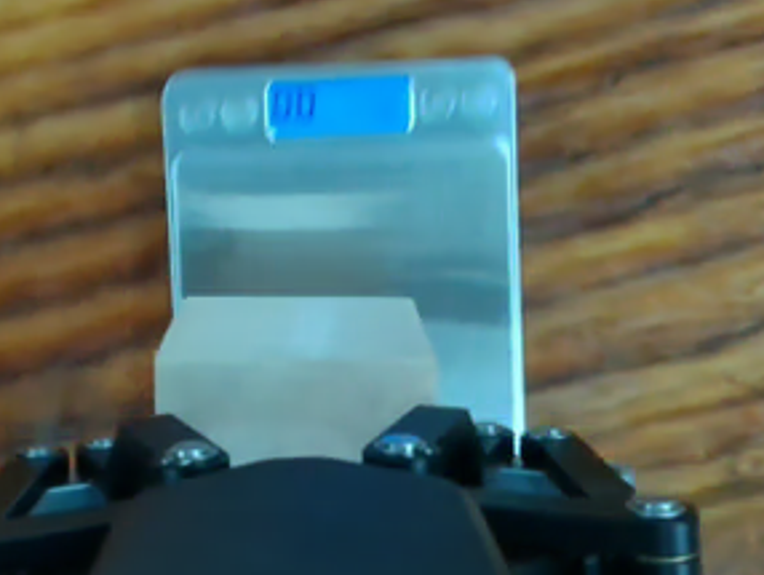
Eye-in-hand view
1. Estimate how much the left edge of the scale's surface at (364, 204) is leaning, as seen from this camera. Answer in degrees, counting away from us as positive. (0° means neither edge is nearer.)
-3
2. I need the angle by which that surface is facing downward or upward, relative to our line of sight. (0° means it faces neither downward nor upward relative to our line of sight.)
8 degrees downward.
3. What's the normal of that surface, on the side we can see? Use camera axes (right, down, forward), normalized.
[0.07, 0.21, -0.97]
